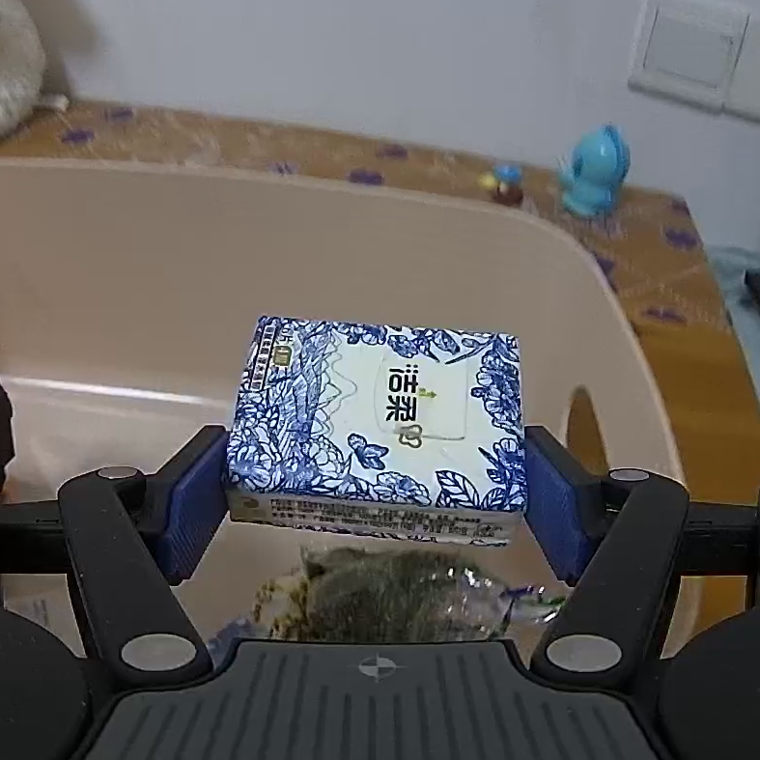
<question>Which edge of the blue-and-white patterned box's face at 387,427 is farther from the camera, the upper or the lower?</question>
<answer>upper</answer>
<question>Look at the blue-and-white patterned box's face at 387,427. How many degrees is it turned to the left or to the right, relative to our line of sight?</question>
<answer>2° right</answer>
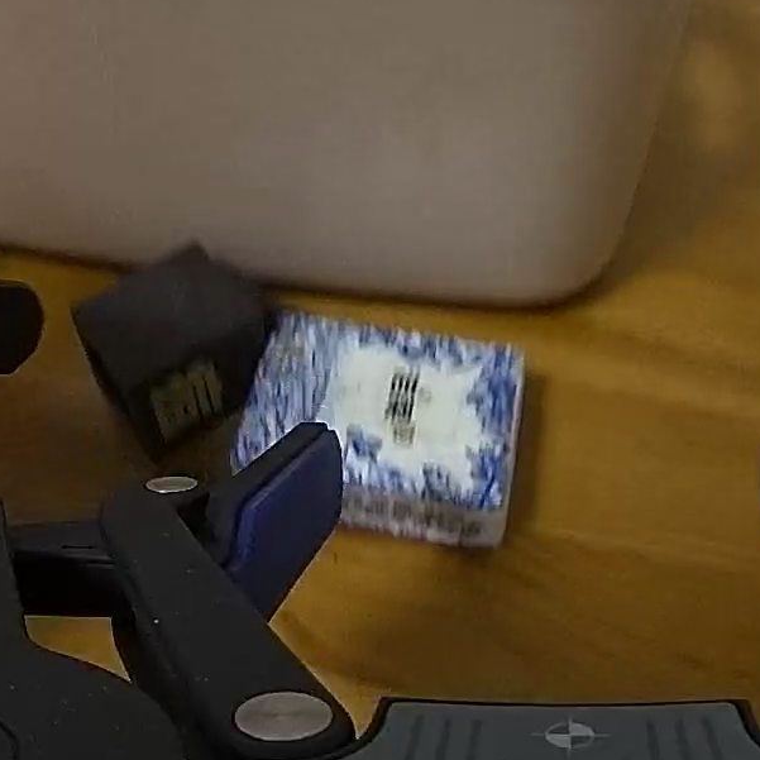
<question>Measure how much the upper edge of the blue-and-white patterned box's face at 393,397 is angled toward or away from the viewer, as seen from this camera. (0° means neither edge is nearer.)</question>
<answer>38° away</answer>
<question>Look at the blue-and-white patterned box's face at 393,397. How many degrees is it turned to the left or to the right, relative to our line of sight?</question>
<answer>0°</answer>
